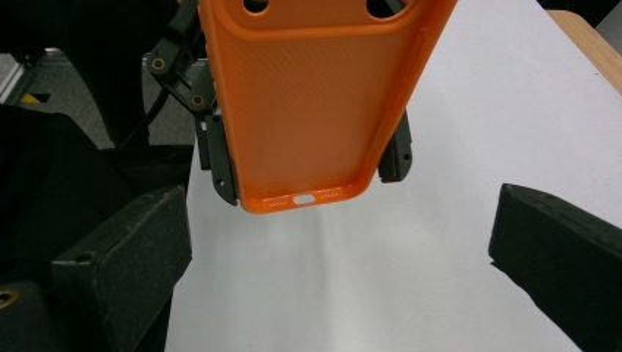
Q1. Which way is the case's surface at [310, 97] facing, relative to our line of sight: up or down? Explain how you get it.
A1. Normal (right, down, forward): [0.22, 0.82, -0.53]
Result: Down

